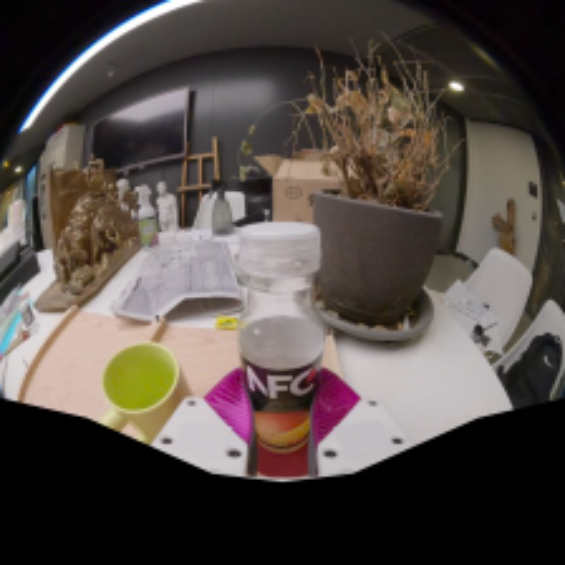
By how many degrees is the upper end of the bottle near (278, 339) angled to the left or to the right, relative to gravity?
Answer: left by 2 degrees
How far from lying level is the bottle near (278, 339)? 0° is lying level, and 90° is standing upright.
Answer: 76 degrees
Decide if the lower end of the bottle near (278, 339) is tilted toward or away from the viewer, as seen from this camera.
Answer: away
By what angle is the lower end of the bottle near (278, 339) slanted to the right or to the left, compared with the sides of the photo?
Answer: right by 2 degrees
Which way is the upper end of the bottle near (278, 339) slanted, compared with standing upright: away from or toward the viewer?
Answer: away
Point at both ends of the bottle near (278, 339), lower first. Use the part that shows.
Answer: (282, 452) and (276, 223)
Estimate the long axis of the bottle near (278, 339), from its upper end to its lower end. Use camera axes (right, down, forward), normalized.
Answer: x=0.02, y=0.96, z=0.29
